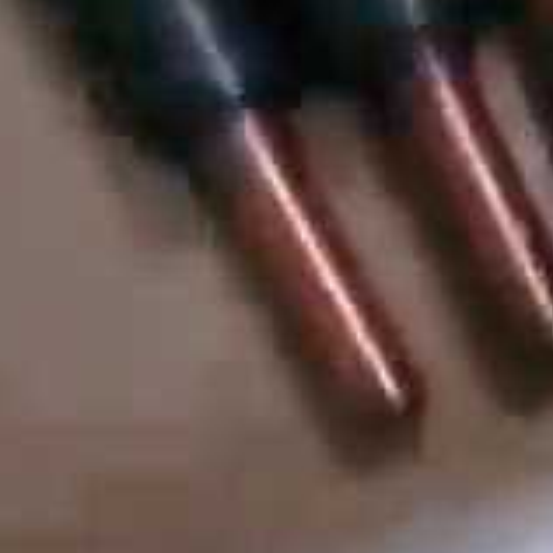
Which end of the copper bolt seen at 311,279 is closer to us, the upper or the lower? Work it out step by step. Ends: upper 224,121; lower 392,425
Axis, lower to upper (right, down, forward): [-0.44, -0.88, 0.19]
Result: lower
